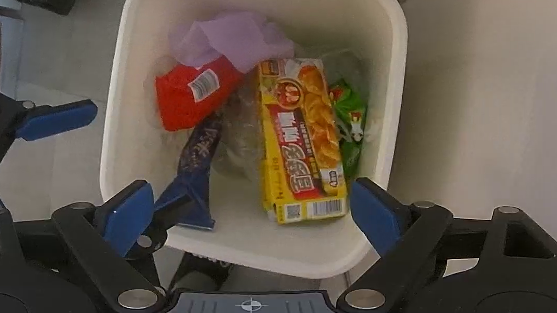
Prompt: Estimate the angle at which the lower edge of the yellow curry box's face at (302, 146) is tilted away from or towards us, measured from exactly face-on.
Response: 12 deg towards

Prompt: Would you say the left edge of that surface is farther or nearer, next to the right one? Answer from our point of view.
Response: nearer

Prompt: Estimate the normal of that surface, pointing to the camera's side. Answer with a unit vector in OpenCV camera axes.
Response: [0.08, -0.17, -0.98]

